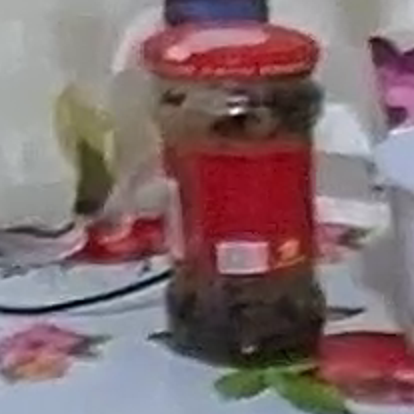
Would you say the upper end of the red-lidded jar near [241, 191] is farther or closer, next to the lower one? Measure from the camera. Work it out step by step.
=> Ends: upper [233, 21]; lower [246, 362]
Axis, lower to upper (right, down, forward): x=-0.03, y=-0.93, z=-0.38
Result: Closer.
